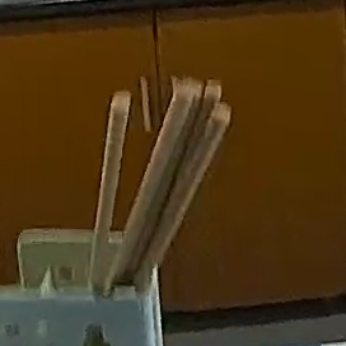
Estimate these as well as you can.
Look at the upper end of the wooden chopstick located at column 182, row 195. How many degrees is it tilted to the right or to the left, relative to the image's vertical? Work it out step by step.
Ends: upper column 226, row 103; lower column 137, row 286
Result: Right by 26°.
